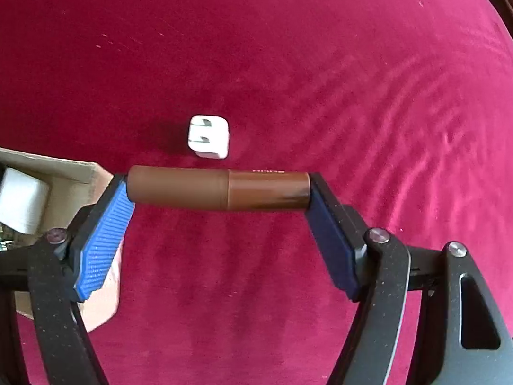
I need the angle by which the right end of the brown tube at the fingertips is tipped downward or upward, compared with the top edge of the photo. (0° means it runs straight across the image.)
downward by 3 deg
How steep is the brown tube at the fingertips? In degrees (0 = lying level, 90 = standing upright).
3 deg
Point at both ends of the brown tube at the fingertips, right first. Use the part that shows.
(x=310, y=191) and (x=125, y=183)
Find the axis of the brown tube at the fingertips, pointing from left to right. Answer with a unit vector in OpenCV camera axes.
(1.00, 0.02, 0.05)
